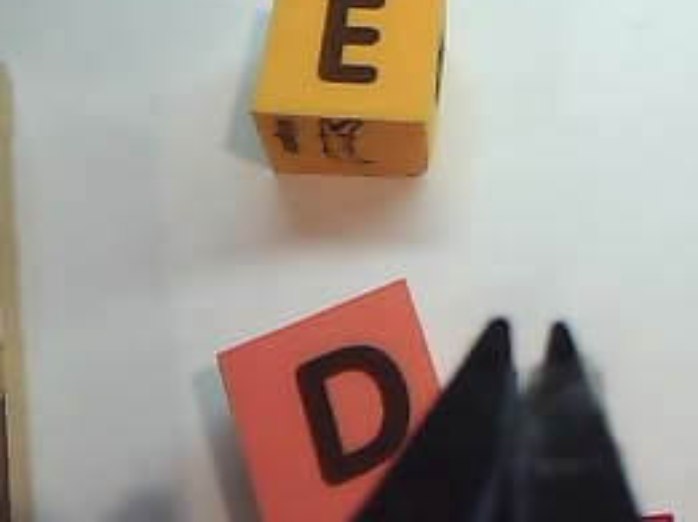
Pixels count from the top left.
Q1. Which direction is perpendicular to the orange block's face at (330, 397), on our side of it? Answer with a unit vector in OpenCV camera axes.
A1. [-0.10, -0.28, -0.96]

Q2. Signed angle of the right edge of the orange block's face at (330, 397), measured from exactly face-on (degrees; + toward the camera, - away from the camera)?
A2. 6

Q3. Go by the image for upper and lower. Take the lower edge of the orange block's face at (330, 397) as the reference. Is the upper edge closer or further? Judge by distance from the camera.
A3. Further

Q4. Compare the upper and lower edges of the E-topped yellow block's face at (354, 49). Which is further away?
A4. The upper edge

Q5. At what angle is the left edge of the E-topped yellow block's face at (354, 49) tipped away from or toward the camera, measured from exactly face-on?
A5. Away from the camera by 6°

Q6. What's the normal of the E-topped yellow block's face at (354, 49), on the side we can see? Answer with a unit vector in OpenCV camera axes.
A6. [-0.09, -0.28, -0.96]

